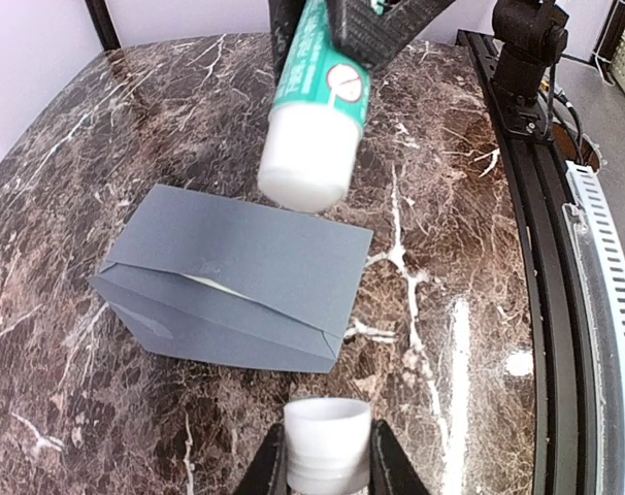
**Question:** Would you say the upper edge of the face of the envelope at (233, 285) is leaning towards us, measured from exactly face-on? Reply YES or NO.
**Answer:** NO

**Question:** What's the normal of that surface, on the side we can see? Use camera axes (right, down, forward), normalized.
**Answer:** [-0.06, -0.52, -0.85]

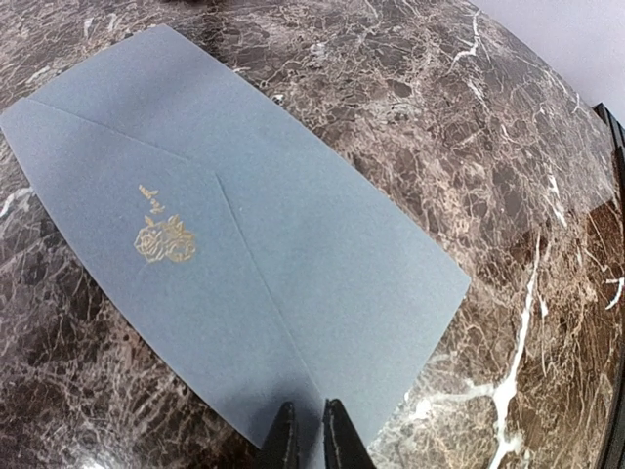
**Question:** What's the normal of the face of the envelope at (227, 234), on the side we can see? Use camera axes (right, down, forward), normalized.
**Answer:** [0.27, -0.39, -0.88]

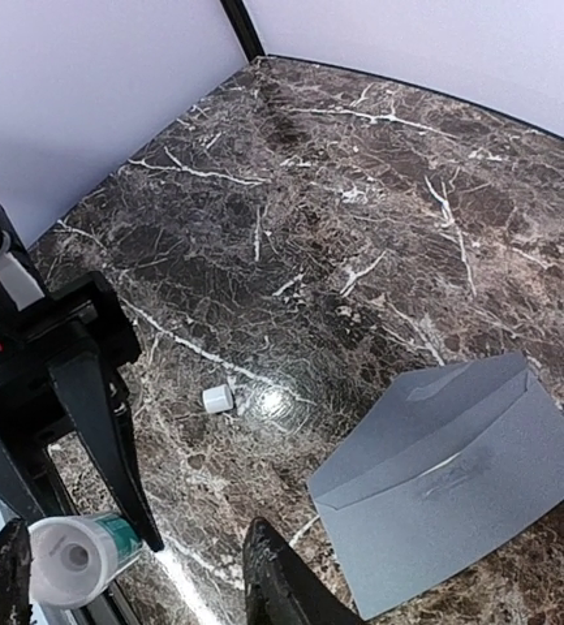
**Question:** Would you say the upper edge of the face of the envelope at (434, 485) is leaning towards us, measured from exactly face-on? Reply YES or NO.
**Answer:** NO

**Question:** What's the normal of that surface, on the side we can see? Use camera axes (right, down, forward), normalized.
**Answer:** [-0.21, -0.53, -0.82]

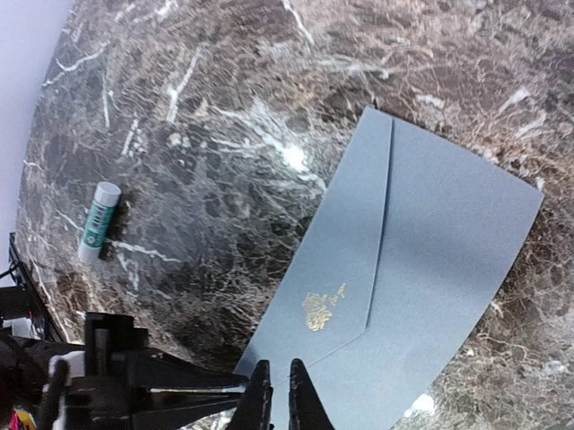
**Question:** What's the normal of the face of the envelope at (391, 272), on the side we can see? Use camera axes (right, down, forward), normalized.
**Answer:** [-0.45, -0.02, -0.89]

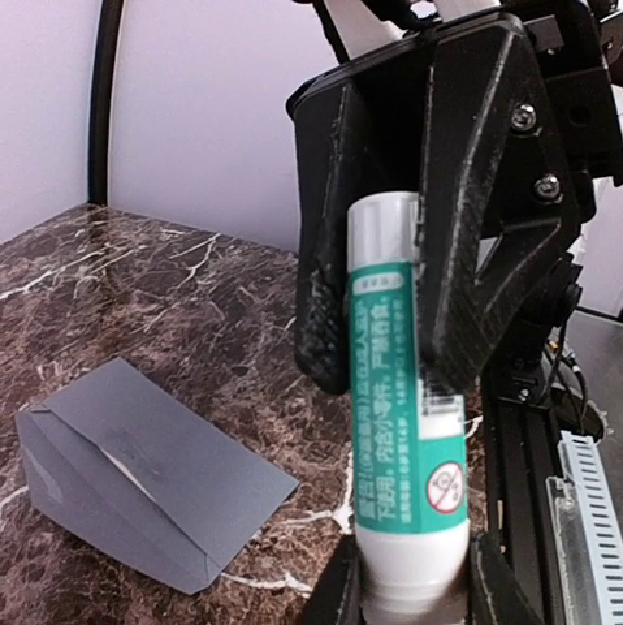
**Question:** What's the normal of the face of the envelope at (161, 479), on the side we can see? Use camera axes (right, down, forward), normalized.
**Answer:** [0.13, -0.84, -0.52]

